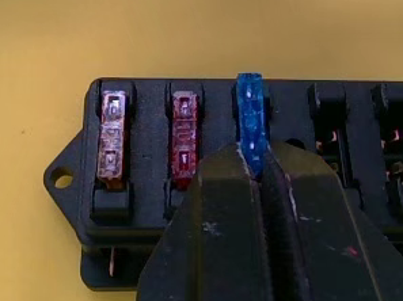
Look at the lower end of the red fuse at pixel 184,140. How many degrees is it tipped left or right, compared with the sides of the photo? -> Left by 3°.
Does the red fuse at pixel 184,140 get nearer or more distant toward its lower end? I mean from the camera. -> Nearer.
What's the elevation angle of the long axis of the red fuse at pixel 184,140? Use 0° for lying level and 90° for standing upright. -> 2°.
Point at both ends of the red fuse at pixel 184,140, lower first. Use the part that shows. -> 182,189 and 186,91
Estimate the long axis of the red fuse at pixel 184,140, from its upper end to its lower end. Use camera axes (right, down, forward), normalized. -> [-0.03, 0.95, -0.31]
